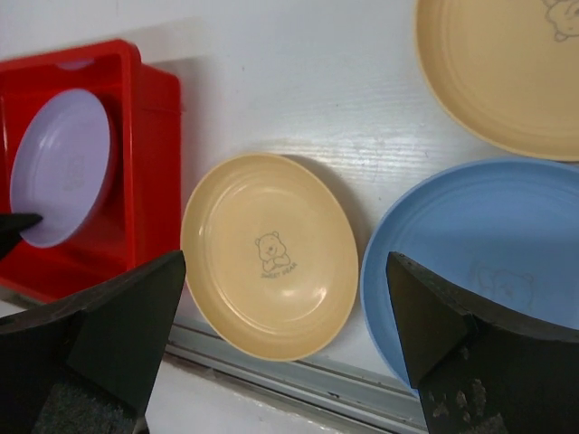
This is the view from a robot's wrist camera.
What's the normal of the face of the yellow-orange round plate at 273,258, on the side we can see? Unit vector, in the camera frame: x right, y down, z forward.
[-0.50, 0.10, -0.86]
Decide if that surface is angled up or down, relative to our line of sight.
down
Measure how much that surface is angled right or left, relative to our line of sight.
33° left
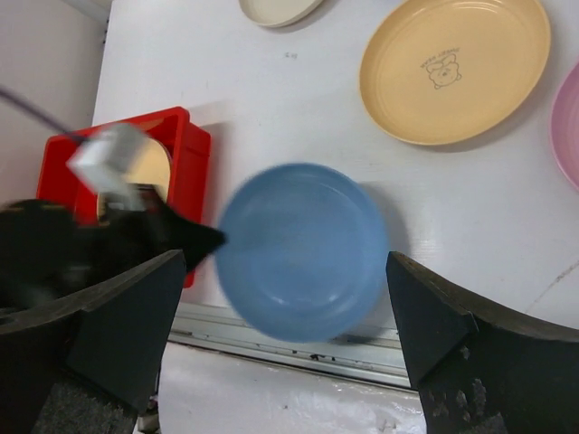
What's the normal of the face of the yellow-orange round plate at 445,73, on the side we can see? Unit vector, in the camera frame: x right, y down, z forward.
[-0.53, -0.19, -0.82]
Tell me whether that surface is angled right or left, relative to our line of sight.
left
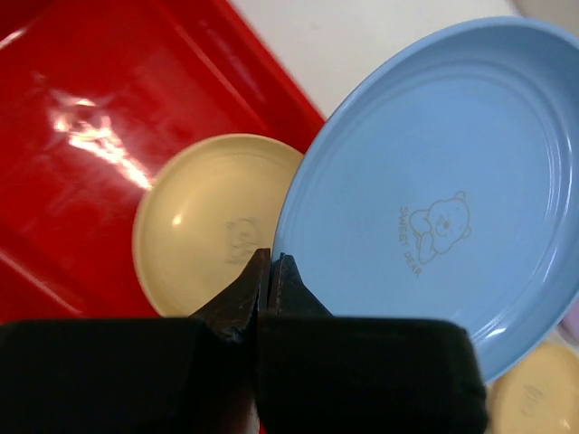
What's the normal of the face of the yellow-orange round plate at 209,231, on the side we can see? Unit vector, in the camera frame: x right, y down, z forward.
[0.42, 0.01, -0.91]
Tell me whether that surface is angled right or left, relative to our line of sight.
right
